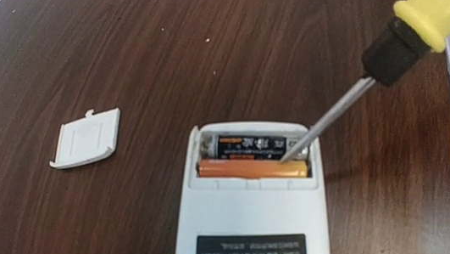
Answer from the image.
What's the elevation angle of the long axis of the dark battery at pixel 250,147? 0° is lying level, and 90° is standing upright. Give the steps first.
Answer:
Ends: right 299,148; left 202,146
Axis, left to right (right, down, forward): [1.00, 0.01, -0.09]
Up: [-0.23, -0.48, -0.84]
Result: 9 degrees
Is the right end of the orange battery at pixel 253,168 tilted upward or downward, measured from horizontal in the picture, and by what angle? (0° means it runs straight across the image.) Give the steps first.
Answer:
Ends: right 307,169; left 199,168
Result: 1 degree down
